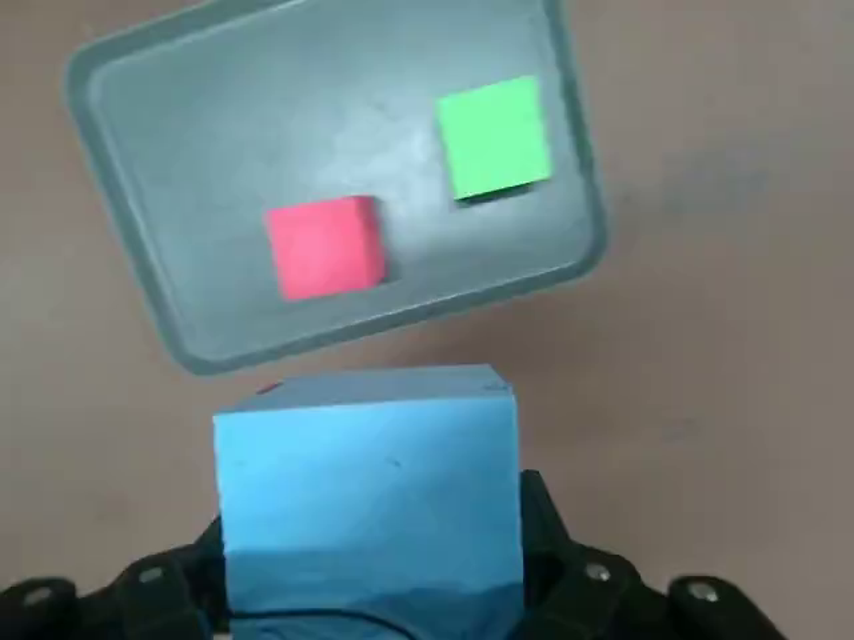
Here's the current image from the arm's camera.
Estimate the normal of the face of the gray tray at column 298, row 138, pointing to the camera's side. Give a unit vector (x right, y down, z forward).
(-0.04, 0.22, -0.97)
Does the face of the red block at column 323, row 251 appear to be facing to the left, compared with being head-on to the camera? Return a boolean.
True
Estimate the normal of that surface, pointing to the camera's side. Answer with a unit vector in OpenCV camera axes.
(-0.07, 0.22, -0.97)
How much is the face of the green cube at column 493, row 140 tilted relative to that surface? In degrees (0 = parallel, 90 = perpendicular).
2 deg
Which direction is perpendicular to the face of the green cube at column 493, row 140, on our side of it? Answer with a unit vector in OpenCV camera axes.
(-0.04, 0.21, -0.98)
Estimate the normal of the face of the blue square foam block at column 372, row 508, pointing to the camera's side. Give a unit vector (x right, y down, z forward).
(-0.01, -0.01, -1.00)
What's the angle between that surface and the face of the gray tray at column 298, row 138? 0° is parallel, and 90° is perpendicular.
13 deg
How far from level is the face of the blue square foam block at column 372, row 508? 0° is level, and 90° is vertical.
13 deg
